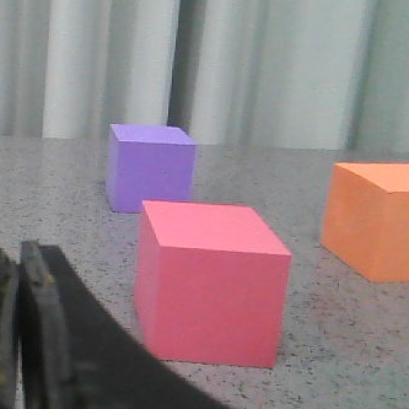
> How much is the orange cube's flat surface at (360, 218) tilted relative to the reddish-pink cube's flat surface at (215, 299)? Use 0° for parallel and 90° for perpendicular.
80°.
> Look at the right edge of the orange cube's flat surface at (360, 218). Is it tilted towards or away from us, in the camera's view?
Towards.
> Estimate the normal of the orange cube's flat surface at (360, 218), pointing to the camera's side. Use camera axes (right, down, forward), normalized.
x=-0.94, y=0.02, z=-0.35
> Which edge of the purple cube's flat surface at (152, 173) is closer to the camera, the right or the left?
Left.
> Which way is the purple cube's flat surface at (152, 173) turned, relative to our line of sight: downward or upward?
Down.
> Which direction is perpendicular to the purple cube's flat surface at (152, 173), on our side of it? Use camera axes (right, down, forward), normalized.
x=0.26, y=0.36, z=-0.90
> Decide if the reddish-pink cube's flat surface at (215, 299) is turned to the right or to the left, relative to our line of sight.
Right.
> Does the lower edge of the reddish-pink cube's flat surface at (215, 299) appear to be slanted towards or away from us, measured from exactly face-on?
Away.
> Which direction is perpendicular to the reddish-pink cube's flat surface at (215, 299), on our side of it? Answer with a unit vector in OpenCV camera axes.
x=0.17, y=0.36, z=-0.92
